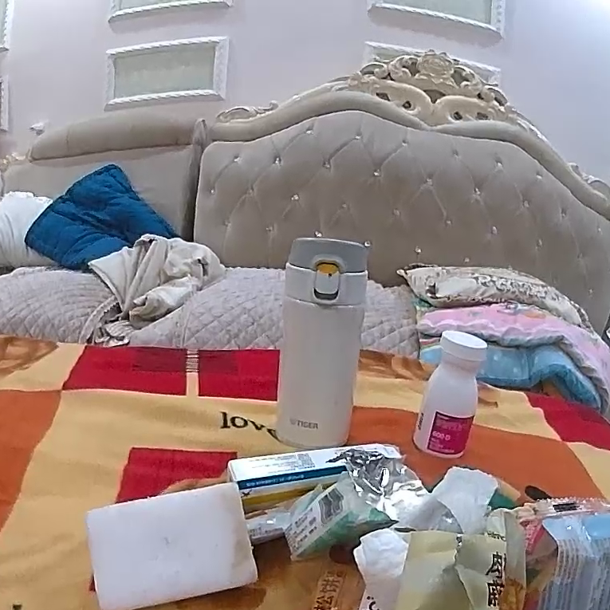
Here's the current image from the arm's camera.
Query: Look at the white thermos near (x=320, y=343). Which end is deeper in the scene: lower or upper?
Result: The lower end
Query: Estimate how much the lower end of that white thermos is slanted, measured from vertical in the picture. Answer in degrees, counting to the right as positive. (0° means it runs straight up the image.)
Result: -6
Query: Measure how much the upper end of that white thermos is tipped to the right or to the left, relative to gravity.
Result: 1 degree to the left
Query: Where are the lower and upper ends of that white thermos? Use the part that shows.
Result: (x=308, y=450) and (x=330, y=237)
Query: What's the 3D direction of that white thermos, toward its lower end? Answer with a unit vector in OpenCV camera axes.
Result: x=-0.08, y=0.96, z=0.28
